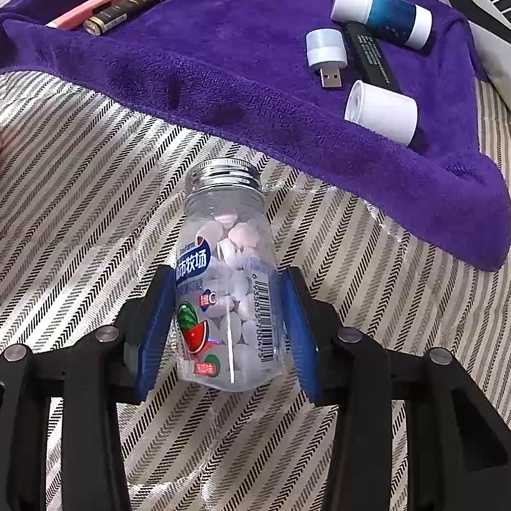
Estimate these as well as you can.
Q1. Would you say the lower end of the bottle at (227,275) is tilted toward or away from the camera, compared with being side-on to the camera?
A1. toward the camera

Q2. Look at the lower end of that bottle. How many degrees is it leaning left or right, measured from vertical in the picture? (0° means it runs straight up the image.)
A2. 3 degrees right

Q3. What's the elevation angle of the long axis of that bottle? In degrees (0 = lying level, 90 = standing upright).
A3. 8 degrees

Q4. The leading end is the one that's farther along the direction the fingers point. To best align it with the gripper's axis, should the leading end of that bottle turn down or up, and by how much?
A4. turn it 40 degrees down

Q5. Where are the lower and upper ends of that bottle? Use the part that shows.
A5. (234,391) and (220,158)

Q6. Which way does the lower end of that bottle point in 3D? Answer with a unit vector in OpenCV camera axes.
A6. (0.10, 0.91, -0.40)

